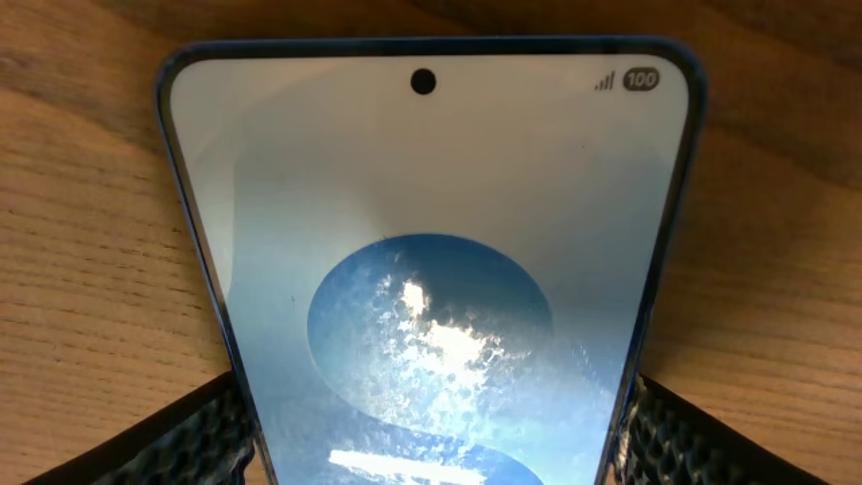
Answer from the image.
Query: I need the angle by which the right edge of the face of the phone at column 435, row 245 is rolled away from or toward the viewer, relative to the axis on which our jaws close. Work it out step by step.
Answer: Normal (right, down, forward): [-0.05, 0.41, -0.91]
Line between the fingertips: [1.00, 0.01, -0.01]
Result: 2 degrees toward the viewer
